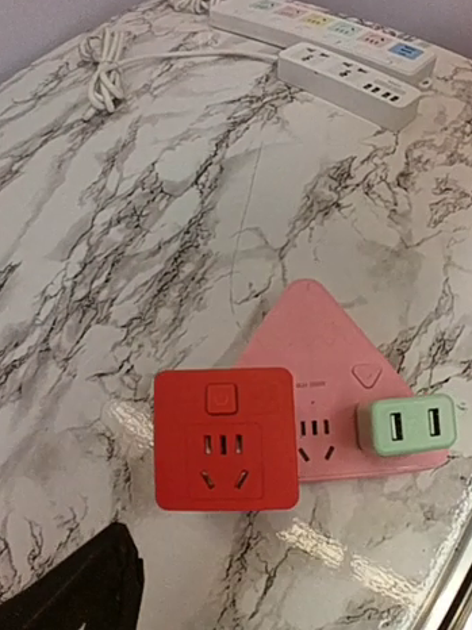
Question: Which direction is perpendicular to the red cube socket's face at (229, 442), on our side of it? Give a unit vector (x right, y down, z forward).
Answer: [-0.09, -0.31, -0.95]

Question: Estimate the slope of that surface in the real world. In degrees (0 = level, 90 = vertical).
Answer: 12°

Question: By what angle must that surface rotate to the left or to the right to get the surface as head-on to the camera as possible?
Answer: turn it to the right by 7°

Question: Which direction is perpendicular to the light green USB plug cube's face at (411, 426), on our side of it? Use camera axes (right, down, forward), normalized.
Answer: [-0.08, -0.23, -0.97]

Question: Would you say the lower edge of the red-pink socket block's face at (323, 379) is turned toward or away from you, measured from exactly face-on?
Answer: toward me

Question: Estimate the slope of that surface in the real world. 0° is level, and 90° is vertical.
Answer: 11°

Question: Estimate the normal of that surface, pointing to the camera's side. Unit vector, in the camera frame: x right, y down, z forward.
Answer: [-0.08, -0.33, -0.94]

